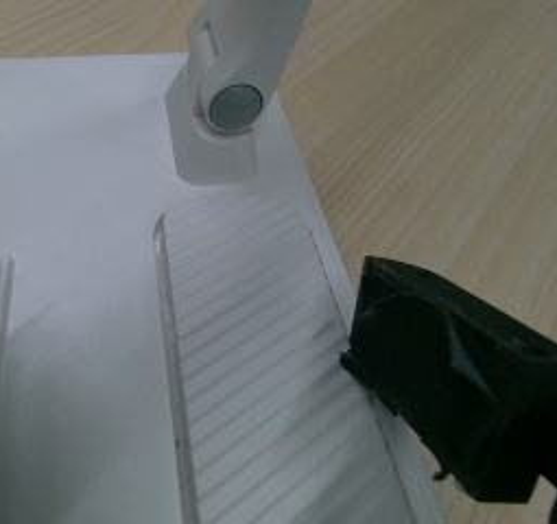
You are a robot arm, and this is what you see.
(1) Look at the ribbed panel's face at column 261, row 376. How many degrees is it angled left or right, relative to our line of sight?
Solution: right by 16°
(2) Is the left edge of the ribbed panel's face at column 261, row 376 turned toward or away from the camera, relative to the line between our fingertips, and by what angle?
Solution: toward by 2°
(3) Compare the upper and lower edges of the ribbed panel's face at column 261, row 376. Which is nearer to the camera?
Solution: lower
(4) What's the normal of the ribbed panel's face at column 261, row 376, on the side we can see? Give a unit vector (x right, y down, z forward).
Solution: [0.26, -0.60, -0.75]
